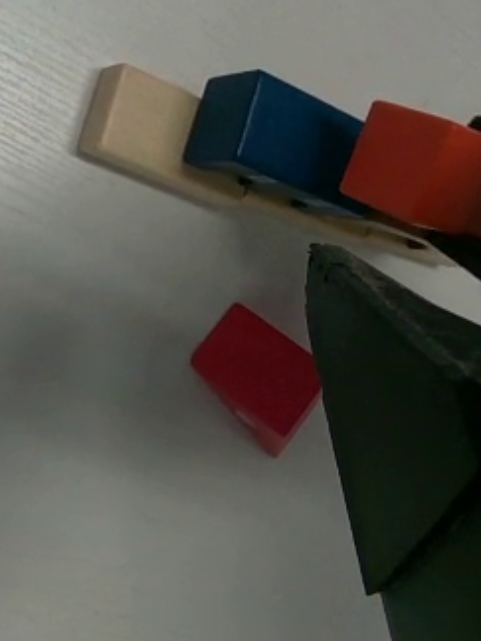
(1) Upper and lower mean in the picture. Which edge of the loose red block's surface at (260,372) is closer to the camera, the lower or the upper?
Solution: lower
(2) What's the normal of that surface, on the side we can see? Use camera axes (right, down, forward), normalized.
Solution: [0.02, -0.32, -0.95]
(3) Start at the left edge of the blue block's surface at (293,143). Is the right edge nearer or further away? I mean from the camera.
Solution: further away
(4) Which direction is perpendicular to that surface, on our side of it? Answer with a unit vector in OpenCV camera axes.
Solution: [0.59, 0.16, -0.79]
